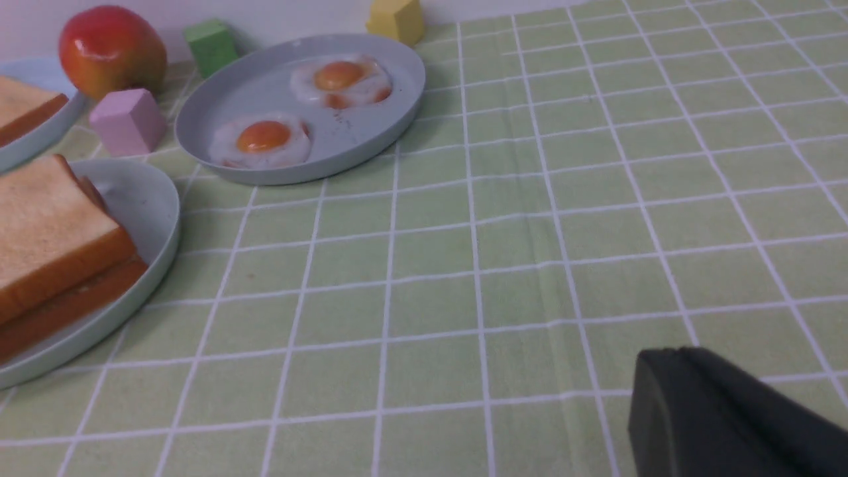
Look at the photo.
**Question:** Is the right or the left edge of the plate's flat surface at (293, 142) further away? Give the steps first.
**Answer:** Normal (right, down, forward): [-0.12, -0.68, -0.72]
Result: the left edge

